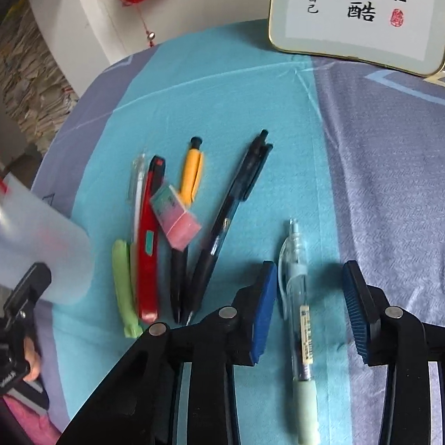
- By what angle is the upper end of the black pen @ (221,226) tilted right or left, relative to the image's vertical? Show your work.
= Ends: upper (269,132); lower (183,324)
Result: 24 degrees right
